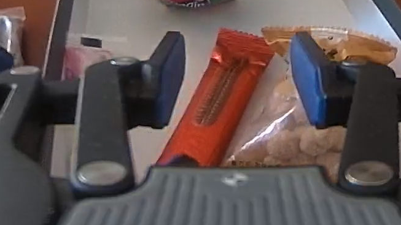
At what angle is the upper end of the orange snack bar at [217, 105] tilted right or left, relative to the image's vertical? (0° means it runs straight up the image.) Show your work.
Ends: upper [248, 32]; lower [186, 177]
Result: 23 degrees right.
